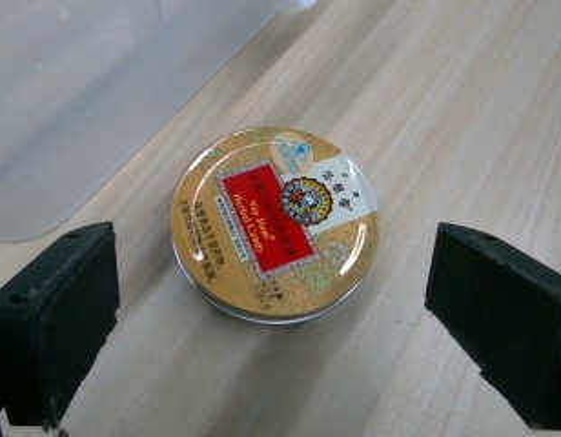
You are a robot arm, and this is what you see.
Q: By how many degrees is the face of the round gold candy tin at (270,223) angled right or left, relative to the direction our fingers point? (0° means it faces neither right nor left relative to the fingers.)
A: 1 degree right
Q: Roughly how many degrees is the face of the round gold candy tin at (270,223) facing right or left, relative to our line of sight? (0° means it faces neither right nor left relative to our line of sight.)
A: 5 degrees right
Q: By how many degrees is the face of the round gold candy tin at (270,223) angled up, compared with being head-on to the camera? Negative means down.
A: 24
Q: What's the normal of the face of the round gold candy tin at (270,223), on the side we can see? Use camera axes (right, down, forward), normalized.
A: (0.10, -0.41, -0.90)
